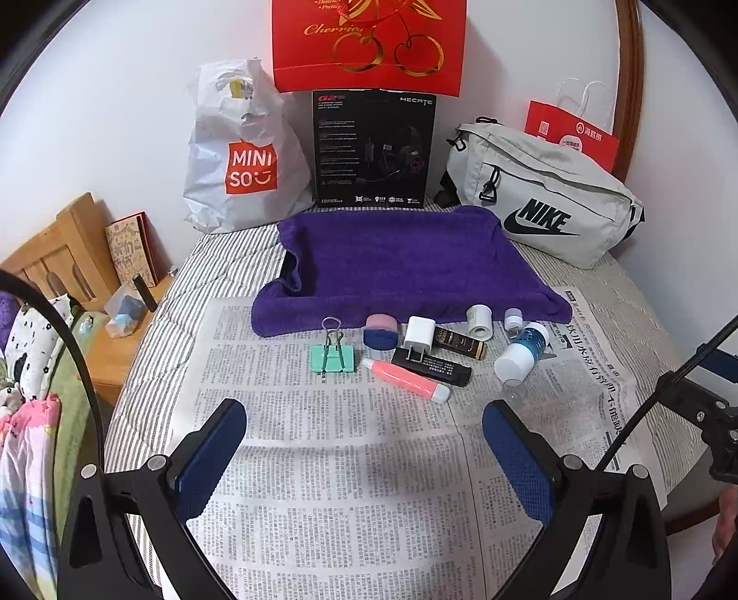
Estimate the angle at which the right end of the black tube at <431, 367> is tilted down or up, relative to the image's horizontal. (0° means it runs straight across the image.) Down by 19 degrees
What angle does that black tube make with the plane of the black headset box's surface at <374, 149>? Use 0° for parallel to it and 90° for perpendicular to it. 26 degrees
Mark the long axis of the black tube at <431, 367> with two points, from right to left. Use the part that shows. <469, 379> and <392, 354>
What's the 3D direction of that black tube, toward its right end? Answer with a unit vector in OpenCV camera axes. x=0.92, y=0.28, z=-0.26
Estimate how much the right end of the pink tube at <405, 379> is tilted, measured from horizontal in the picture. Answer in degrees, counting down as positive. 23
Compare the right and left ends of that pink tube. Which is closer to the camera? The right end
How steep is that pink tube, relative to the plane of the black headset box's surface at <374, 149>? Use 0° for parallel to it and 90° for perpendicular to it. 33 degrees
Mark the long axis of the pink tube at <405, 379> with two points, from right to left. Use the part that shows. <448, 398> and <362, 360>
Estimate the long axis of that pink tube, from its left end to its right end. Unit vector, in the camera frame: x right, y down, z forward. x=0.87, y=0.32, z=-0.36
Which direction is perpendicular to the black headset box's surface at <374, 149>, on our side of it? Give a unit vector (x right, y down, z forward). x=0.06, y=0.70, z=-0.72
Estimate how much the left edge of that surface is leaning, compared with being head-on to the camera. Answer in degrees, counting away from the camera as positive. -5
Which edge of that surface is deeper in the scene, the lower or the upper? The lower edge
